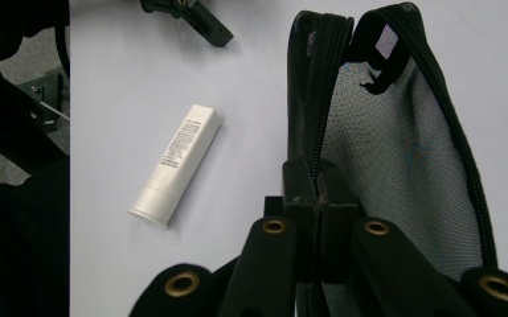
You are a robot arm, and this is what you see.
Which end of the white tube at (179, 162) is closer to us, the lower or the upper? The lower end
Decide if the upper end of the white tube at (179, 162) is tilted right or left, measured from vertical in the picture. Right
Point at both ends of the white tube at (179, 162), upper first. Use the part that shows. (210, 107) and (146, 221)
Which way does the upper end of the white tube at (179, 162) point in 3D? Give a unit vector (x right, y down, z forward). x=0.35, y=-0.83, z=0.42
